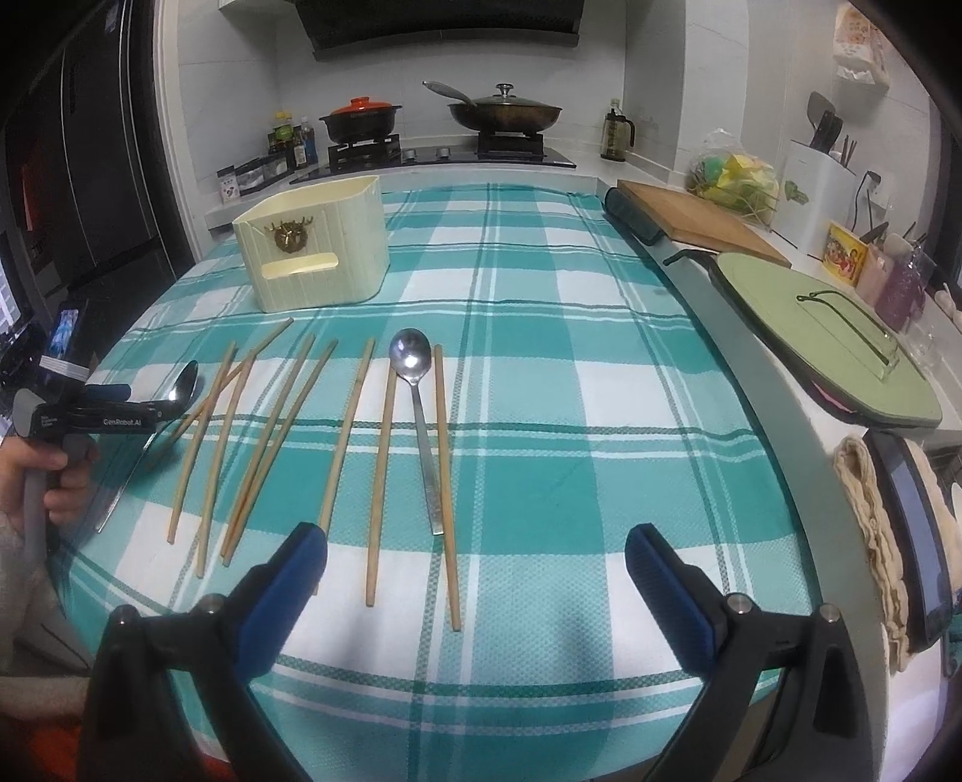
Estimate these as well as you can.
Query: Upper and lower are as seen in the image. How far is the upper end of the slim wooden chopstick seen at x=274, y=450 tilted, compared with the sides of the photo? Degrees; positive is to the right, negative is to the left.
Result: 26
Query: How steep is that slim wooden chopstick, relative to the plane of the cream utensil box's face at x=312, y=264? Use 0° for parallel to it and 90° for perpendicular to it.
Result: 83 degrees.
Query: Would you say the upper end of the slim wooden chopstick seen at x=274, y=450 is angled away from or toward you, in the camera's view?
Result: Away from me.
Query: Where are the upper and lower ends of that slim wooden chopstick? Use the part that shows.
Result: x=335, y=339 and x=224, y=565
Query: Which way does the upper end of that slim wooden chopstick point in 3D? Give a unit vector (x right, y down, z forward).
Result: [0.08, -0.68, 0.73]
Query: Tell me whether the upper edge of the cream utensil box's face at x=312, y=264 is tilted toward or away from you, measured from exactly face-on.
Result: Toward me.
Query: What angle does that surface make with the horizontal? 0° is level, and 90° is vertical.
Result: 89 degrees.
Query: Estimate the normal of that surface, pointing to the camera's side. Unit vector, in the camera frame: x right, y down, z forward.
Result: [0.04, 0.70, -0.71]
